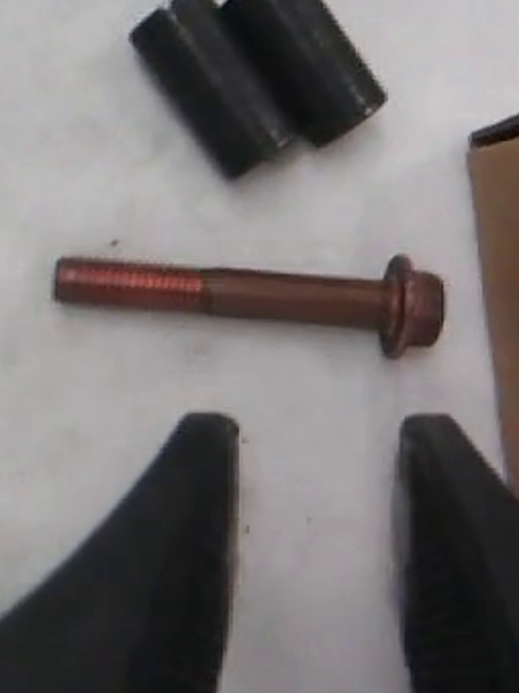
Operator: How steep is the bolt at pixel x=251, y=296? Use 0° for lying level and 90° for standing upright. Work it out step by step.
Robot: Ends: right x=443, y=312; left x=54, y=279
Axis, left to right (right, down, forward): (0.99, 0.08, 0.14)
Up: (0.19, 0.07, -0.98)
Result: 3°
